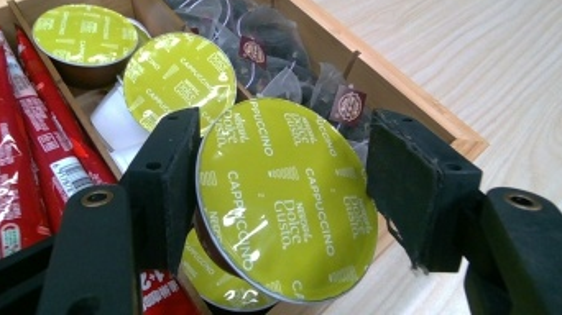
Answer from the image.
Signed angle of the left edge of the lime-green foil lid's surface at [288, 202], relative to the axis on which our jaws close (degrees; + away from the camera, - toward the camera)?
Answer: -14
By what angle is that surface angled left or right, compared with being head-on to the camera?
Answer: 19° right
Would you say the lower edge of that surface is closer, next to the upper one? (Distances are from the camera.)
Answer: yes
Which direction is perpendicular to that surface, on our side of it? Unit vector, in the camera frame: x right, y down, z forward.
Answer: x=0.30, y=-0.44, z=-0.85
